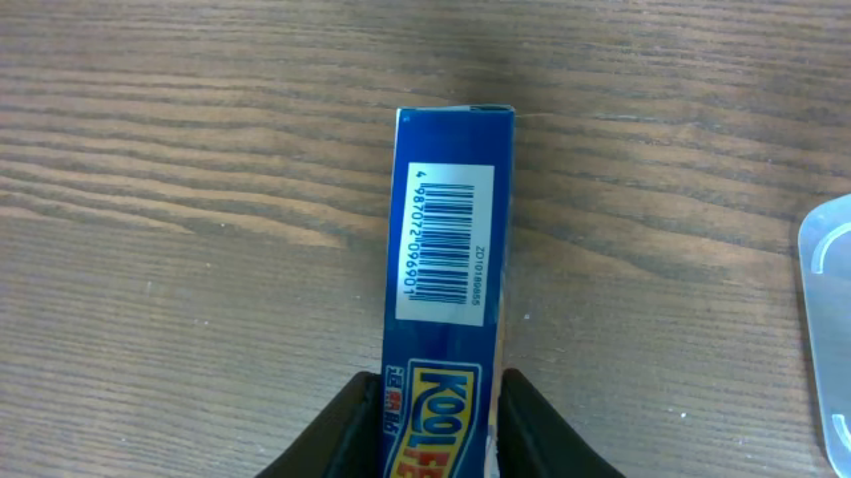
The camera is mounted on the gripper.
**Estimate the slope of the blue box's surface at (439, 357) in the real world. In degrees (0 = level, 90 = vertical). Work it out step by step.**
Normal (right, down, forward): (-0.15, -0.17, -0.97)
Up: (-0.10, -0.17, -0.98)
Result: 3°

